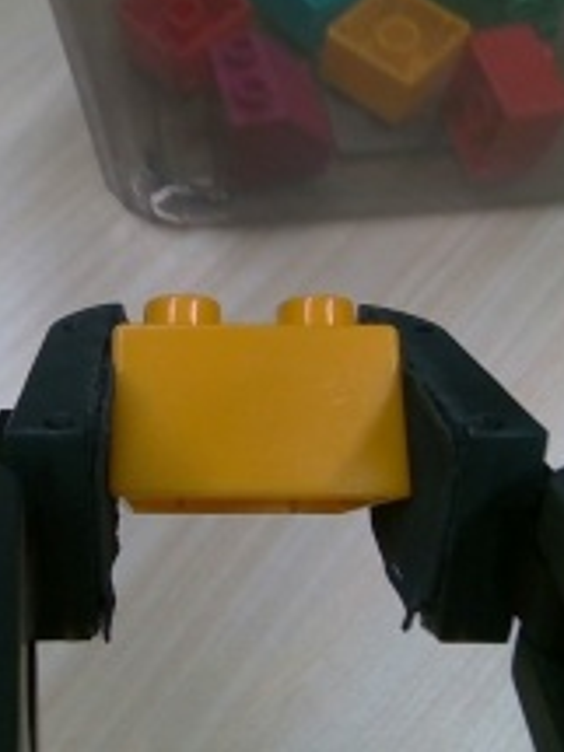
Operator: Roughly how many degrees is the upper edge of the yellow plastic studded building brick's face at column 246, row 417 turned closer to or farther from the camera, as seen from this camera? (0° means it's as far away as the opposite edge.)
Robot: farther from the camera by 10°
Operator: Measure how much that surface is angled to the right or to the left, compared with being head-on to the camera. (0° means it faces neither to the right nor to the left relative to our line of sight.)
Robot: to the right by 2°
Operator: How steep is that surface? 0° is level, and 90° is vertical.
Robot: 9°
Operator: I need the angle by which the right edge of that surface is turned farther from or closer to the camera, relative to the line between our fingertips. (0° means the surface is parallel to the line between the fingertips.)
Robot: closer to the camera by 3°
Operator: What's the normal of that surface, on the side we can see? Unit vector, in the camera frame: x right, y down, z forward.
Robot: [0.08, -0.22, -0.97]
